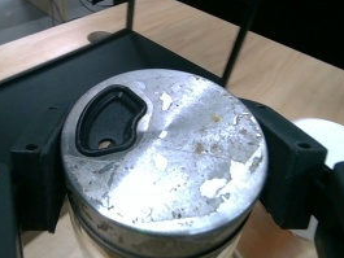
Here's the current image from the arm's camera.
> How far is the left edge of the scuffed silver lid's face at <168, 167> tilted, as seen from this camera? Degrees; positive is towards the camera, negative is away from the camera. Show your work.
Normal (right, down, forward): [0.08, -0.64, -0.77]
Result: 5
